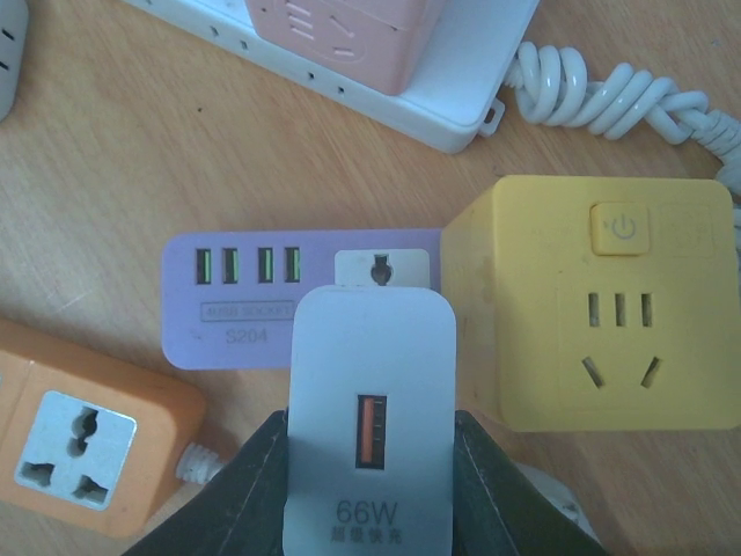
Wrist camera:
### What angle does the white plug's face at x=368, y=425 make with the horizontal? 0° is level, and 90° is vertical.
3°.

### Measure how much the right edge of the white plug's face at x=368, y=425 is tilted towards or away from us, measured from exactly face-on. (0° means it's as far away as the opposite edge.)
0°.

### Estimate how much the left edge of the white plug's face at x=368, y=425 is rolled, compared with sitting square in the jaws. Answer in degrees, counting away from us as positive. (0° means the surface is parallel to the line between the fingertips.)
0

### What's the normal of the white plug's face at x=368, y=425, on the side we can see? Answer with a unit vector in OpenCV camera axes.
[0.00, -0.05, -1.00]

